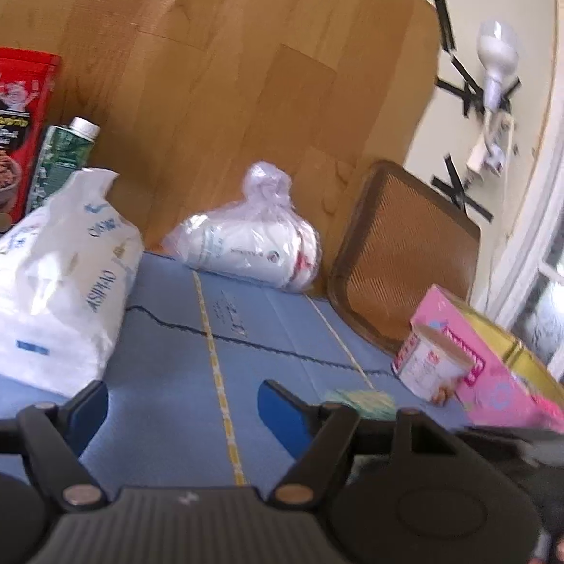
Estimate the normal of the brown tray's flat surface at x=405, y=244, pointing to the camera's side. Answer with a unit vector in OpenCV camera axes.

[0.40, 0.24, -0.88]

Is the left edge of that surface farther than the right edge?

No.

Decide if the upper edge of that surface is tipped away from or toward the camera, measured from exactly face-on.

Toward.

